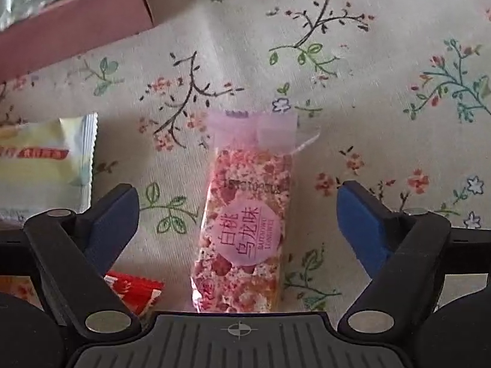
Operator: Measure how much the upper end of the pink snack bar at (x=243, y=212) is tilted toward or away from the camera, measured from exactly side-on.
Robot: away from the camera by 11°
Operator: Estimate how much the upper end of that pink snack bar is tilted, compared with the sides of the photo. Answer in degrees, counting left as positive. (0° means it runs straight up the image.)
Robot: -9
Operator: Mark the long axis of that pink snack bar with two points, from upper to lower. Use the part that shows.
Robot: (x=259, y=108) and (x=226, y=315)
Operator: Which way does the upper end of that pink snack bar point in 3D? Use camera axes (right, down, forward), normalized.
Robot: x=0.15, y=-0.96, z=0.25
